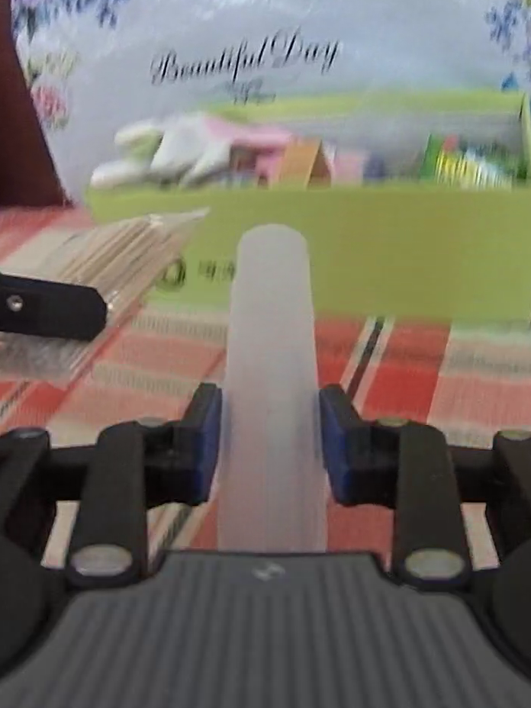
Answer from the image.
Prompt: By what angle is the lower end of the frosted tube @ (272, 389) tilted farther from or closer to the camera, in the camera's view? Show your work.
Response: Ends: lower (273, 552); upper (271, 225)
Axis, upper to lower (right, down, forward): x=-0.01, y=0.74, z=-0.67
Result: closer by 43°

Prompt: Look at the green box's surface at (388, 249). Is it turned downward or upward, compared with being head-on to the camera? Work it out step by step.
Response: Normal (right, down, forward): x=-0.35, y=0.67, z=-0.65
Result: down

